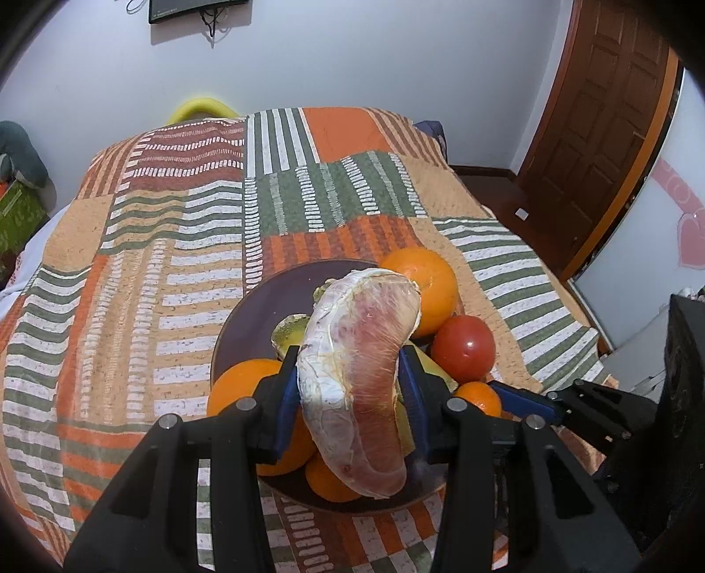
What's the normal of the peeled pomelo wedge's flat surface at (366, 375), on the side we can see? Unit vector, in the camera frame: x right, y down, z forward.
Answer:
x=0.42, y=-0.35, z=-0.84
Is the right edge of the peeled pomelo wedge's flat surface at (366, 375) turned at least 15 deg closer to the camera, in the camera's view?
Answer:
No
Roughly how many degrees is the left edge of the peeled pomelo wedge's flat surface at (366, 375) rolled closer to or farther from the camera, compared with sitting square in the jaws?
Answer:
24 deg closer
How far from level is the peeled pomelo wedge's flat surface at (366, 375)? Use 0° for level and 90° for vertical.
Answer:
22 deg
